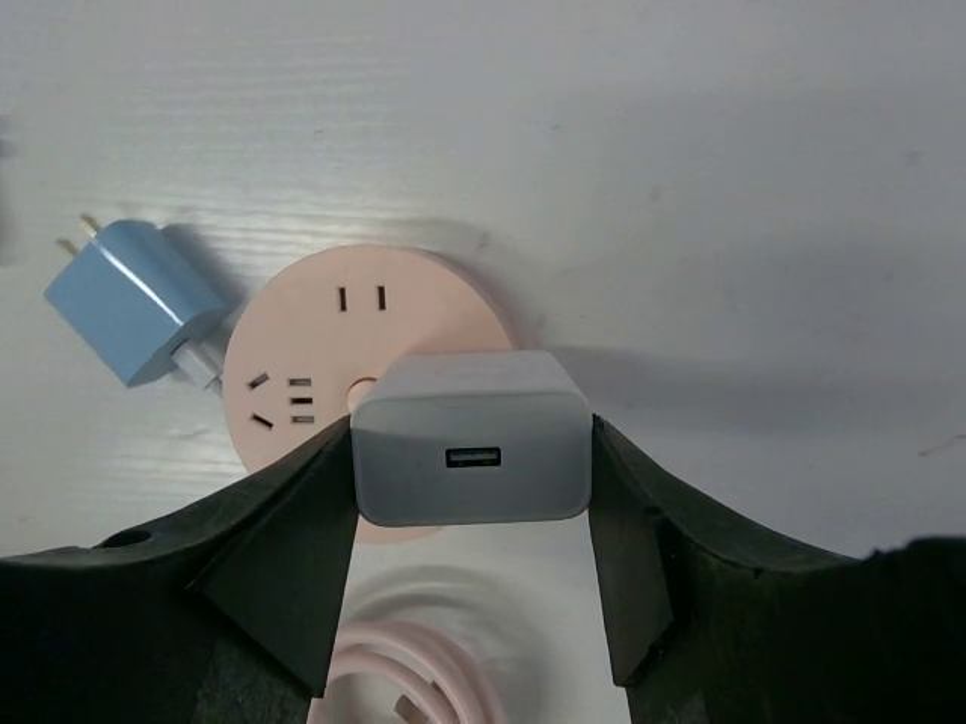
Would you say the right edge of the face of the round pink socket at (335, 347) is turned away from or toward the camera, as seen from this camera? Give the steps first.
Normal (right, down, forward): [-0.12, 0.15, -0.98]
Result: Toward the camera

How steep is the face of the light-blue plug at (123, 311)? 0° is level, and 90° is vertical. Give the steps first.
Normal (right, down, forward): [-0.14, 0.16, -0.98]
Up: [-0.09, 0.16, -0.98]
Result: 3 degrees

